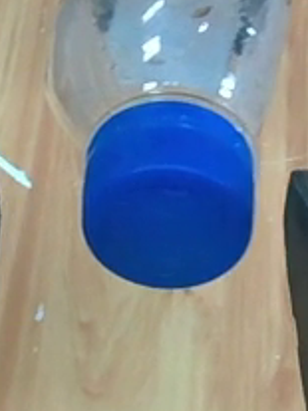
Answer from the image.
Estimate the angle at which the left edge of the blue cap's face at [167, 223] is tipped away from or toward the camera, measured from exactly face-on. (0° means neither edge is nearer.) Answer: Away by 3 degrees.
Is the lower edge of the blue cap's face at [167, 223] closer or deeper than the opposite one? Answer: Deeper.
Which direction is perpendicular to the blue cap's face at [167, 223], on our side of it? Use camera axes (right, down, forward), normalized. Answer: (-0.06, 0.61, -0.79)
